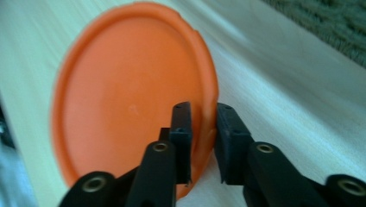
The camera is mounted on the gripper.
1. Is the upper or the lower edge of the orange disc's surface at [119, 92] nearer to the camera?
lower
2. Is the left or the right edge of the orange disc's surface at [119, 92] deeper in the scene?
left
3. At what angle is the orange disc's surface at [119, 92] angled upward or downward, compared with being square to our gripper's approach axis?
24 deg up
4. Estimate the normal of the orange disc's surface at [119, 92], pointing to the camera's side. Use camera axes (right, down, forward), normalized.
(-0.35, -0.10, -0.93)
